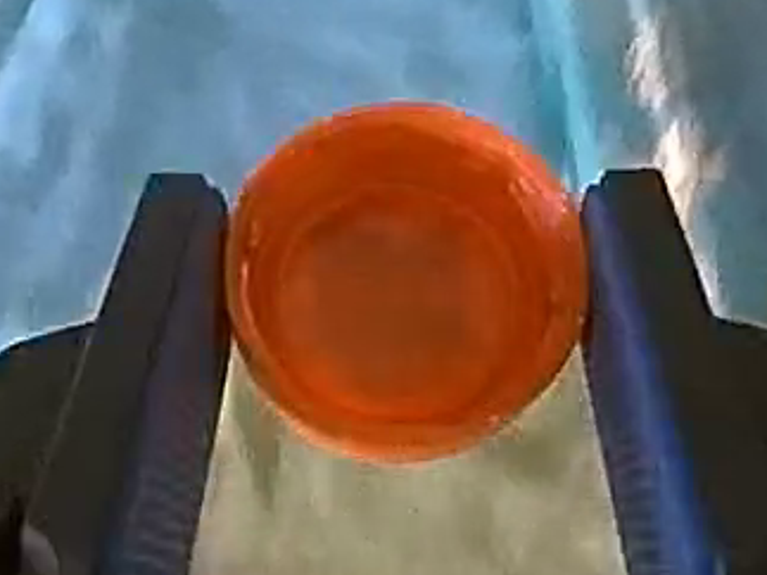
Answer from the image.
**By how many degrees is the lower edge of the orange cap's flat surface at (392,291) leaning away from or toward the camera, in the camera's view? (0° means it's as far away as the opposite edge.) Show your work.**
Normal (right, down, forward): [0.00, 0.05, -1.00]
Result: Away by 3°.

